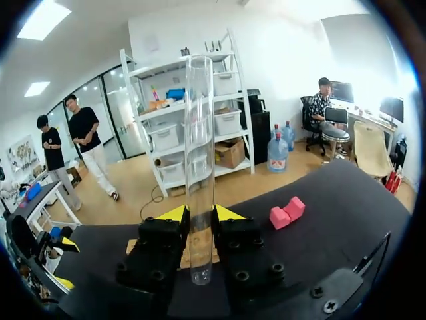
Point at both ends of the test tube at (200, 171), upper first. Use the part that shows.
(200, 55) and (202, 285)
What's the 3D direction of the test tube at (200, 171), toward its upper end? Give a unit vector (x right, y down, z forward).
x=-0.01, y=-1.00, z=-0.04
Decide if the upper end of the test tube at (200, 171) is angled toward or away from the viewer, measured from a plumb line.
Away.
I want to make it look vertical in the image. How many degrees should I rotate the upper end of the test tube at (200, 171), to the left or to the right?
Turn it 1° right.
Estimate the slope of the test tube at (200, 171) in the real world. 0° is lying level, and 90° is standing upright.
63°.
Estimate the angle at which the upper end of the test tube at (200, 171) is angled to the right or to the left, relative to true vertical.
15° right.
